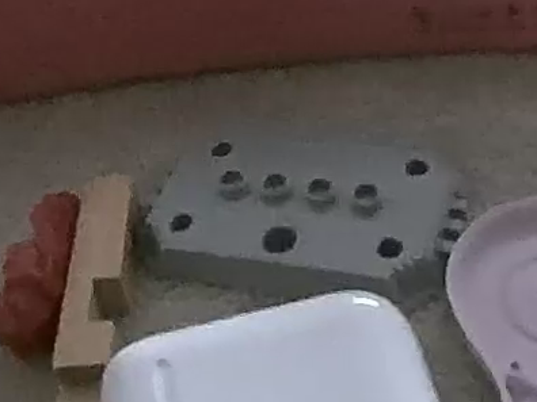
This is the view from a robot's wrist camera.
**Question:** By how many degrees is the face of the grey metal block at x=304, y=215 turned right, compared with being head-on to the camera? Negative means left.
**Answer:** -13

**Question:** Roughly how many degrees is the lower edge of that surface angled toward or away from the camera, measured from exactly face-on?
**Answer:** toward by 46 degrees

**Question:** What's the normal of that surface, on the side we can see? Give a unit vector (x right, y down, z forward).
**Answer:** [-0.19, -0.72, -0.66]

